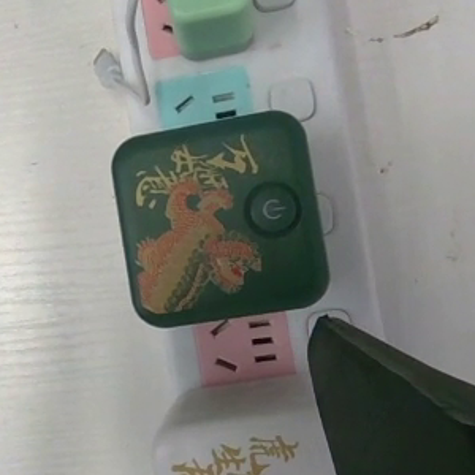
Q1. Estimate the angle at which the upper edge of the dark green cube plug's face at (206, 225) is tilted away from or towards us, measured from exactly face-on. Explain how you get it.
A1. Normal (right, down, forward): [0.02, -0.05, -1.00]
Result: 4° away from us

